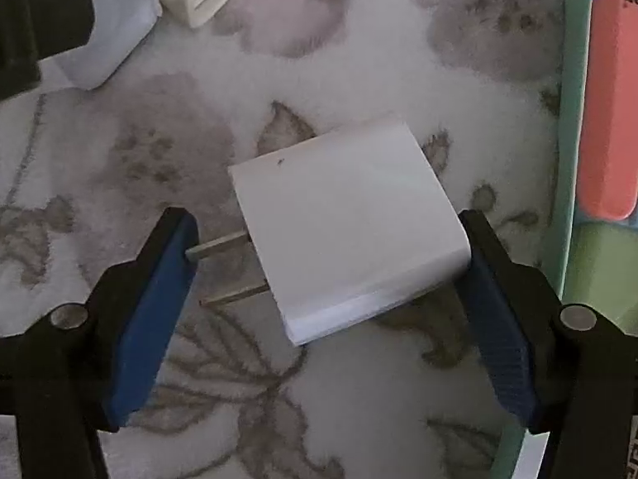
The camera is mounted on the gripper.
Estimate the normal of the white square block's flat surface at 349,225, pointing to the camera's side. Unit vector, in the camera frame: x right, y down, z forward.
(-0.07, -0.21, -0.98)
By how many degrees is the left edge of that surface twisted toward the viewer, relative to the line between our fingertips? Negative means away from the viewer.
-4
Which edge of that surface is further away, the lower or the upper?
Upper
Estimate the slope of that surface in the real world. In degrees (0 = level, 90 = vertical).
8 degrees
